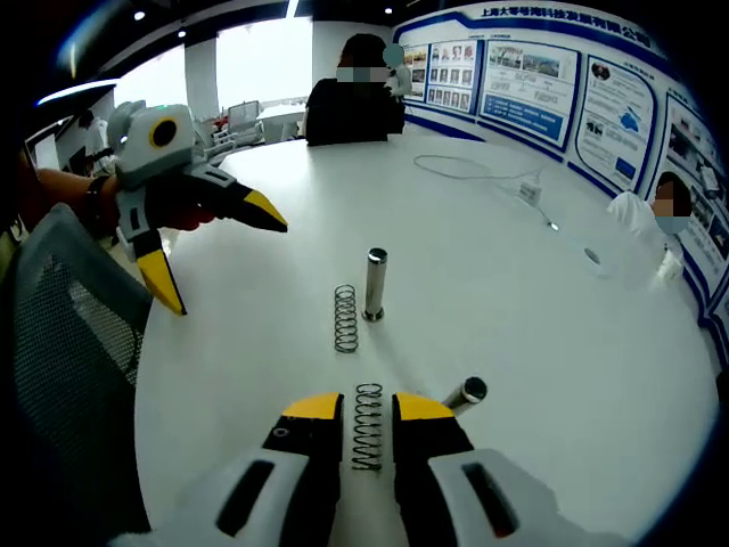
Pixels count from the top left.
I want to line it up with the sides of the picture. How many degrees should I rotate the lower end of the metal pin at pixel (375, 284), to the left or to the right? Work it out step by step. Ends: lower (372, 321); upper (378, 248)
Result: turn it to the right by 5°
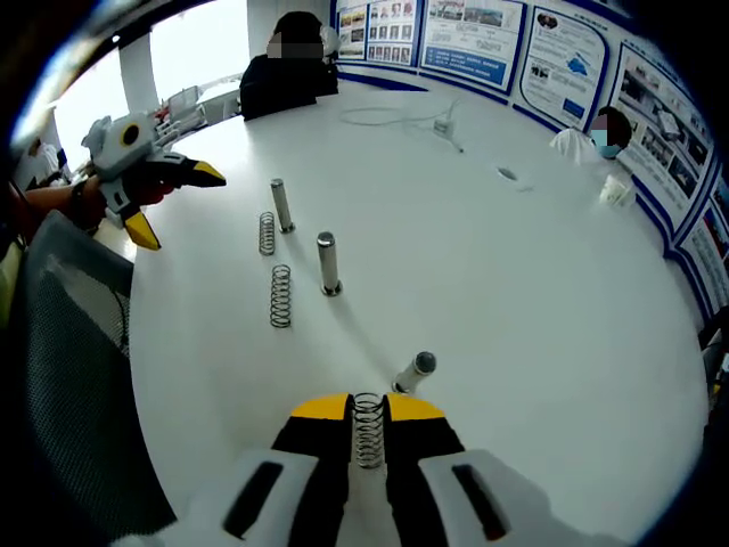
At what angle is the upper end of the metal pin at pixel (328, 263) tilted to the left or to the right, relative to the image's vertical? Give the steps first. Ends: upper (324, 231); lower (332, 295)
Result: to the left by 7°
